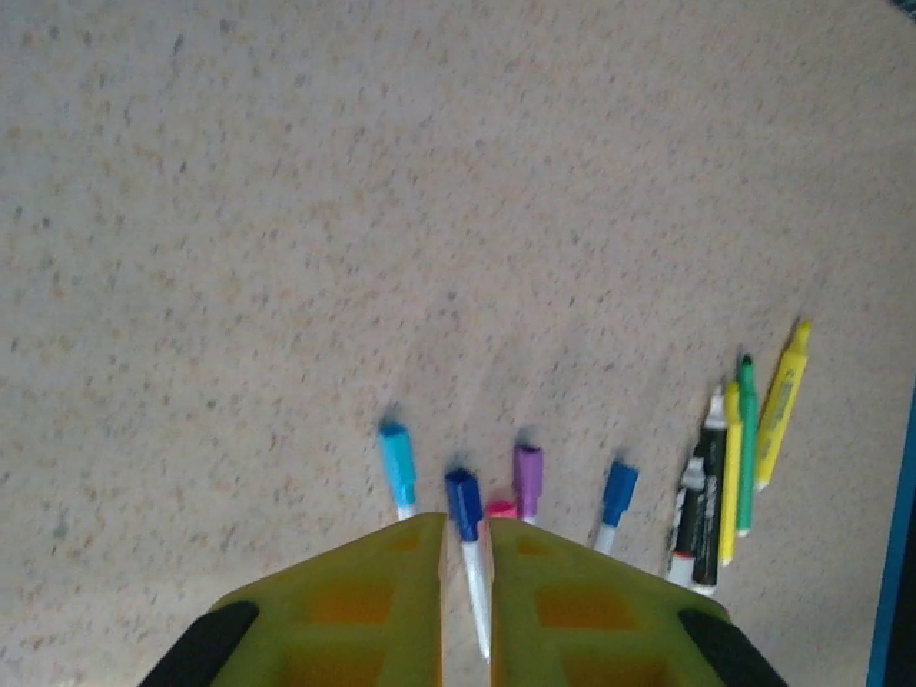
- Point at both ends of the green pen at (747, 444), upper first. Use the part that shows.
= (749, 355) and (746, 537)
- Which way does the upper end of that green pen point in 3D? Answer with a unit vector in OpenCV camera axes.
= [-0.03, -1.00, -0.09]
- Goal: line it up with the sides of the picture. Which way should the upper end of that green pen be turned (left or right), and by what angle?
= Turn it 1° left
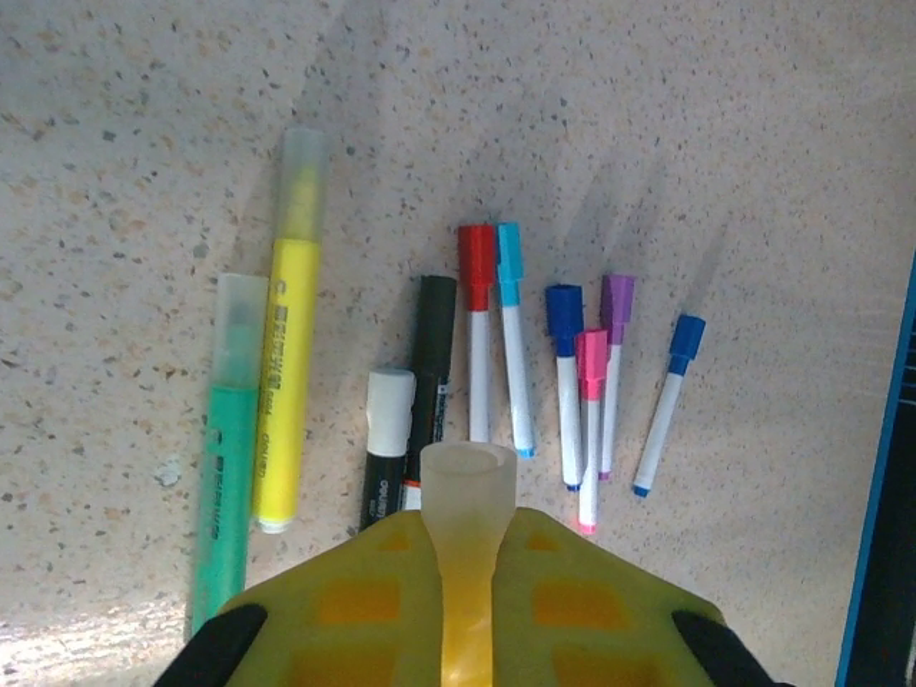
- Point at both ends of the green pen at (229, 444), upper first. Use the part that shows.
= (241, 275) and (217, 630)
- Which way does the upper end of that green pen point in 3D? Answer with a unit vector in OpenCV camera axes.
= [0.10, -0.99, -0.07]
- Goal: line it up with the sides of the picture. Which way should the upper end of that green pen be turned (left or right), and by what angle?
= Turn it 4° left
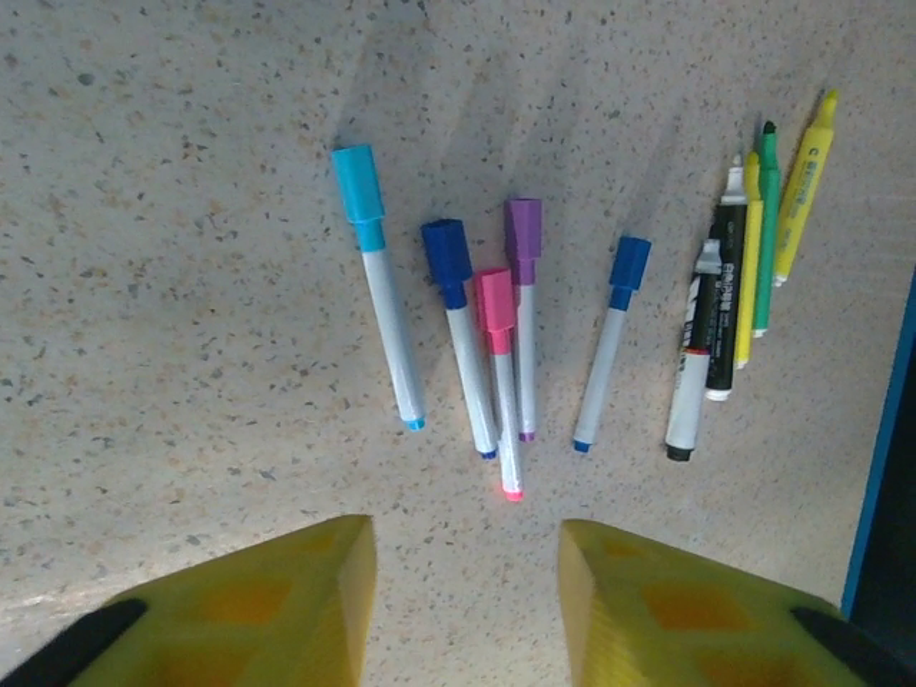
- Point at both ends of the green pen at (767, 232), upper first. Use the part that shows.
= (772, 121) and (762, 337)
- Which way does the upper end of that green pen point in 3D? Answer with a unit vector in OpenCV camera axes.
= [-0.08, -0.97, -0.24]
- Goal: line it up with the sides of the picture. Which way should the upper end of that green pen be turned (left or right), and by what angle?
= Turn it 3° left
